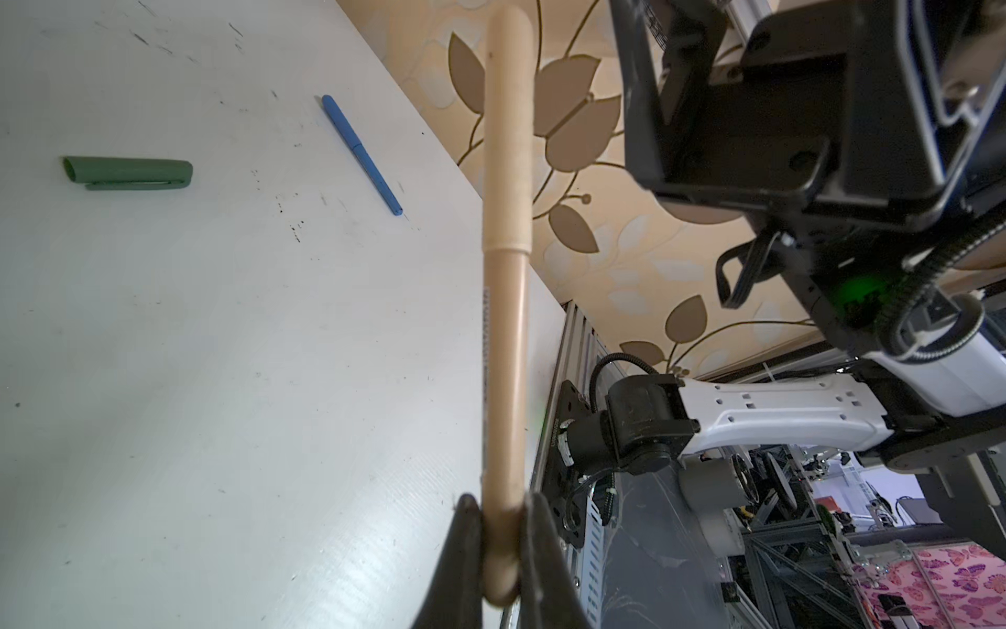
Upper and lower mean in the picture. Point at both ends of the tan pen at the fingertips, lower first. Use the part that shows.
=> (501, 605) and (511, 6)
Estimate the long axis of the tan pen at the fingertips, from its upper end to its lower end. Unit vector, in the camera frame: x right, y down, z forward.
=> (-0.02, 1.00, 0.00)
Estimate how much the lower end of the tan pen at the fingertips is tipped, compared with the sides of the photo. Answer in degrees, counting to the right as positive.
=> -1
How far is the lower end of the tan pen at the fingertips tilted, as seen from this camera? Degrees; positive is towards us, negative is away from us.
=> 1
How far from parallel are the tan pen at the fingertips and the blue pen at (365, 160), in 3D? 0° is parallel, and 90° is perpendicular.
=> 35°
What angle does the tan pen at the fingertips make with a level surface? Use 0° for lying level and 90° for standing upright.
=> 28°
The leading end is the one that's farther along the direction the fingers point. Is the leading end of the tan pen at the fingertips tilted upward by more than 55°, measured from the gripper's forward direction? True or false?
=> true
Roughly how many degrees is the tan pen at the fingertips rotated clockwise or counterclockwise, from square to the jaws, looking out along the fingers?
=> CW by 1°
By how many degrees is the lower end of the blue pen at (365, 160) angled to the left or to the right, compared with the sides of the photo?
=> right by 33°
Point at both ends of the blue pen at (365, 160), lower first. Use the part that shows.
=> (400, 215) and (323, 95)
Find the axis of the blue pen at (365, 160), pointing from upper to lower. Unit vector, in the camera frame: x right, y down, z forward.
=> (0.55, 0.82, 0.12)
